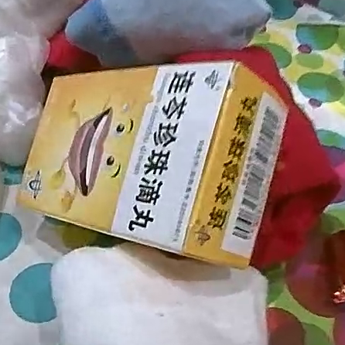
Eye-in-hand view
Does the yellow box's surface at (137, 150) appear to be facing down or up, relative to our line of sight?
Up
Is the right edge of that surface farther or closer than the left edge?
Closer
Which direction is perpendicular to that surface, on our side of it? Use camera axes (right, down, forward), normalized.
(-0.64, -0.29, -0.71)
